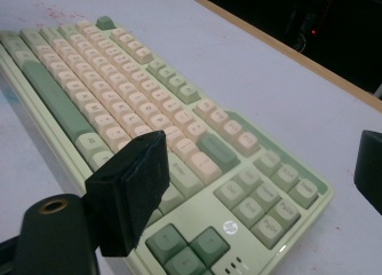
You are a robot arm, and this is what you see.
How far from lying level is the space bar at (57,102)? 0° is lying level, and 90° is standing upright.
0°
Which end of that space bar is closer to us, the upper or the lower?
lower
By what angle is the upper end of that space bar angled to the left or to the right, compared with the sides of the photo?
37° left
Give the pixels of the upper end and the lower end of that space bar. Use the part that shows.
(27,62) and (83,137)
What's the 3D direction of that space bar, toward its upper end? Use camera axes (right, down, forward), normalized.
[-0.61, -0.60, 0.52]
